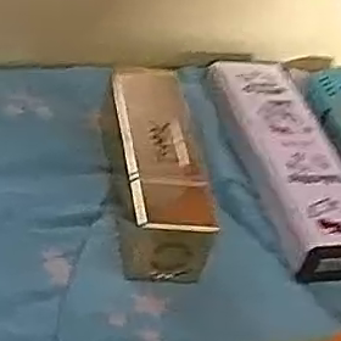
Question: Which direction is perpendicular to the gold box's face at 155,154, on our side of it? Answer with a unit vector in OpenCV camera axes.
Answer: [0.22, -0.73, -0.65]

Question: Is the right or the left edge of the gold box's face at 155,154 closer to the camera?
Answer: left

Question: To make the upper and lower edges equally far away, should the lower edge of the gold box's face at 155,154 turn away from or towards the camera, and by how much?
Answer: turn it 50 deg away from the camera

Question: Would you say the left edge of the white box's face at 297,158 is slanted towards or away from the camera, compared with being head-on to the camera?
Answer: towards

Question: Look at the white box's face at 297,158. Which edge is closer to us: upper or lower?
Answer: lower

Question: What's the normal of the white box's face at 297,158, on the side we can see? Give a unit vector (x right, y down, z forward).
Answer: [0.21, -0.74, -0.63]

